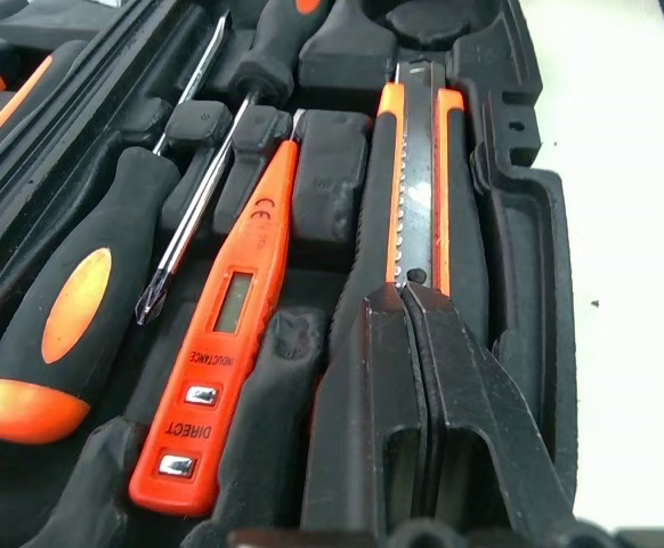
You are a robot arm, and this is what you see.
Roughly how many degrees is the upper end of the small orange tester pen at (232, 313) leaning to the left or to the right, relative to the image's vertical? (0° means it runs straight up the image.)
Right by 19°.
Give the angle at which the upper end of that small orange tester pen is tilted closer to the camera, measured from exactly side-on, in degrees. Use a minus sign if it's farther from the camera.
-28
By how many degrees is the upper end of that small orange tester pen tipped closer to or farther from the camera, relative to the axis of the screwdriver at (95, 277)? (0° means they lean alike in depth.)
Closer by 2°.
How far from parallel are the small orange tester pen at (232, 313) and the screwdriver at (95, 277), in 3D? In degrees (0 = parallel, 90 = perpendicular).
5°.
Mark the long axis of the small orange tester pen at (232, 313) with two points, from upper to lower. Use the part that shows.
(294, 138) and (162, 513)
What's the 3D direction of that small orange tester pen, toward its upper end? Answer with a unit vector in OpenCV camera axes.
(0.19, -0.83, 0.53)
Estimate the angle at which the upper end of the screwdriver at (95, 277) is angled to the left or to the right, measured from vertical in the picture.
Right by 26°.
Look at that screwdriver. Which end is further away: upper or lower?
Upper.
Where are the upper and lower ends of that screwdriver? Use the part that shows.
(163, 134) and (16, 442)
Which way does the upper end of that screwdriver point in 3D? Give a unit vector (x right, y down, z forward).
(0.11, -0.83, 0.55)
